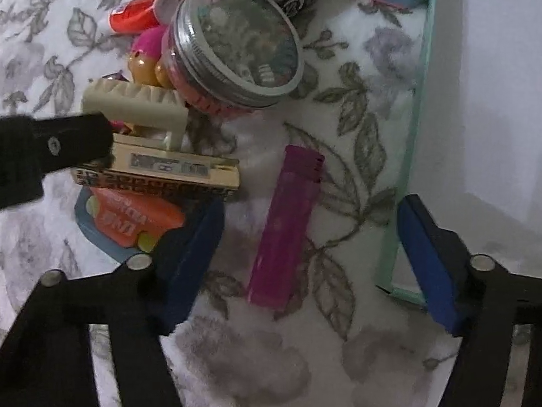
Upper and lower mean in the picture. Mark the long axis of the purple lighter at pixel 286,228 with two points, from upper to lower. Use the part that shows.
306,148 and 266,307
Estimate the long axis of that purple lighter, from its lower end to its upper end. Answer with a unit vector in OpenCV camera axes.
[0.25, -0.96, 0.12]
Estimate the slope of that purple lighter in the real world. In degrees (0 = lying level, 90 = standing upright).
1°
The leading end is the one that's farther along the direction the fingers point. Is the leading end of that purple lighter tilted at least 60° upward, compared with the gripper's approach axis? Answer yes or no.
No
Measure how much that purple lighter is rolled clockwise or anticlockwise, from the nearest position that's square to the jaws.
Clockwise by 16°
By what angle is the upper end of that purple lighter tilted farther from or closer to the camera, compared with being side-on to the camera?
Farther from the camera by 4°
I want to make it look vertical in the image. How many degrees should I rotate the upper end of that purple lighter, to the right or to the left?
Turn it to the left by 14°
